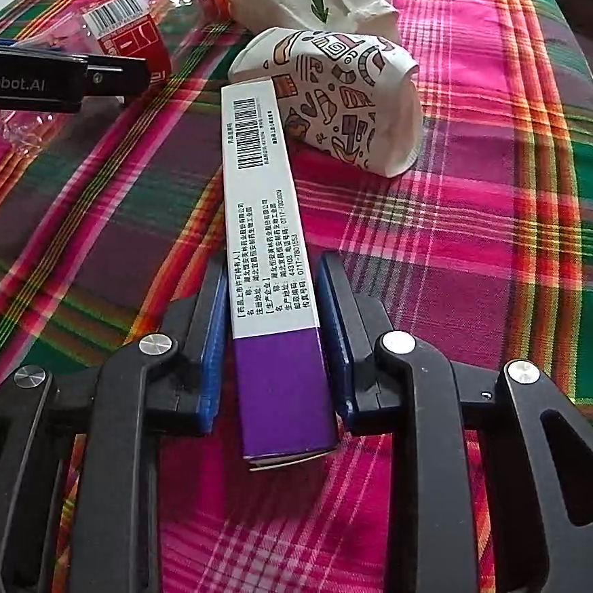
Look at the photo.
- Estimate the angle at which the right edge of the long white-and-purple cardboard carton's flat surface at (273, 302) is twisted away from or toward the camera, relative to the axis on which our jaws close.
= 7 degrees toward the camera
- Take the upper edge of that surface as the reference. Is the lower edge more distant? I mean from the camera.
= no
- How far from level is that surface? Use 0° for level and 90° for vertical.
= 4 degrees
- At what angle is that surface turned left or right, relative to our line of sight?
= 6 degrees left
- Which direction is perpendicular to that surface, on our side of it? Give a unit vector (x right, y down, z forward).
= x=-0.06, y=-0.45, z=-0.89
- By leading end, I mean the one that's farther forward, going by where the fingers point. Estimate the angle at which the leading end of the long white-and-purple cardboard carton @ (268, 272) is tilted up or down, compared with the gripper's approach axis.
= 29 degrees up
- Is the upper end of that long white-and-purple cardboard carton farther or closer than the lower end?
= farther
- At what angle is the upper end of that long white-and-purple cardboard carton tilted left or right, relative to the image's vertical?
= 7 degrees left
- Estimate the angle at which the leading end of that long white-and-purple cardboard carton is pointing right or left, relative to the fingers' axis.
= 6 degrees left
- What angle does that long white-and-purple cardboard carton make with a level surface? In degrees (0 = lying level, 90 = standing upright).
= 3 degrees
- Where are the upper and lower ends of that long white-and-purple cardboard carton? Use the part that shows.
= (247, 82) and (291, 460)
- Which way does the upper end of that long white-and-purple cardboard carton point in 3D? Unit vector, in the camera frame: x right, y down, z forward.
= x=-0.14, y=-0.88, z=0.45
